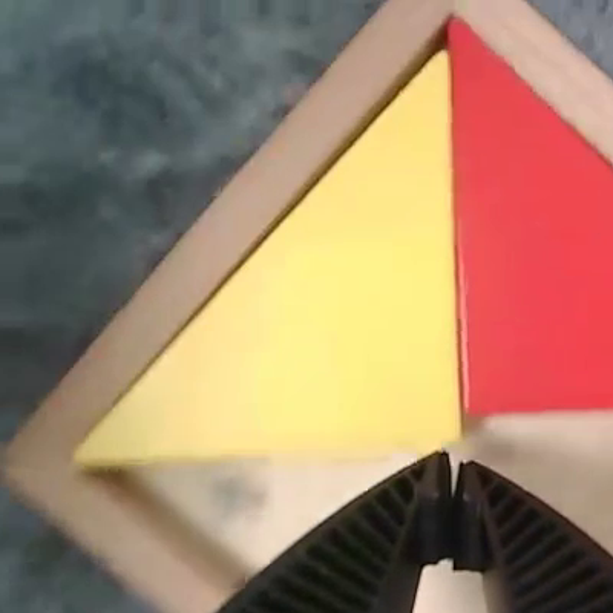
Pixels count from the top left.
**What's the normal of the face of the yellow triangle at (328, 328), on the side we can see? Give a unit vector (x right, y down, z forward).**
[-0.25, -0.04, -0.97]

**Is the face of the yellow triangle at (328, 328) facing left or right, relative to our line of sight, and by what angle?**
Left by 13 degrees.

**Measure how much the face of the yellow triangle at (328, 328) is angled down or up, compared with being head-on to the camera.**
0 degrees.

